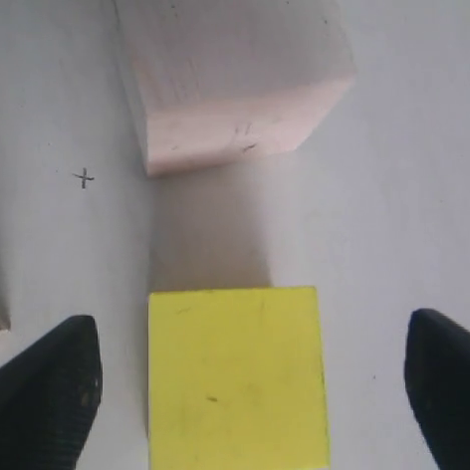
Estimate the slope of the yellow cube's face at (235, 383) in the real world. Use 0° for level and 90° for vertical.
0°.
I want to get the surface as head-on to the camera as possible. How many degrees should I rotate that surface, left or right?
Turn it 10° left.
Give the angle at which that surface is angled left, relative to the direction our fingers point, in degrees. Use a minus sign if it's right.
-12
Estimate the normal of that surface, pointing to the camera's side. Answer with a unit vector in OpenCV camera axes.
(0.17, -0.18, -0.97)
